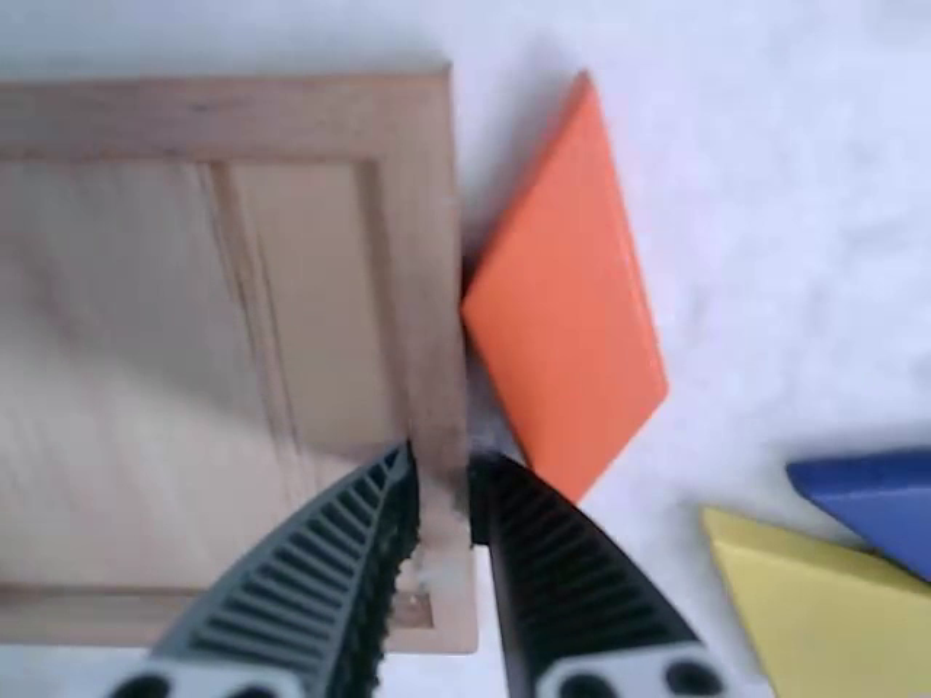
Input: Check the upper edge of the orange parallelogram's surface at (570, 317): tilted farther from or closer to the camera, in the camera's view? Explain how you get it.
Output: Normal (right, down, forward): x=0.03, y=0.59, z=-0.81
Result: closer
